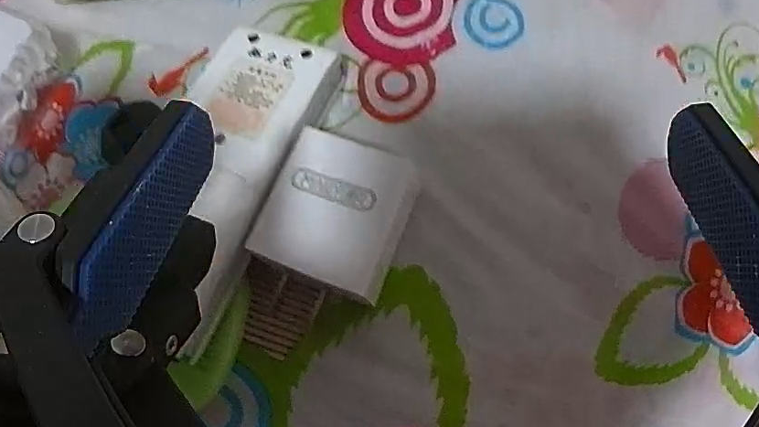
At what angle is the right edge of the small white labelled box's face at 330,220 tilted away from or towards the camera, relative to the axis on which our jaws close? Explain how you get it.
Normal (right, down, forward): x=-0.09, y=-0.29, z=-0.95
Line between the fingertips: x=0.99, y=0.03, z=-0.10
Result: 0°.
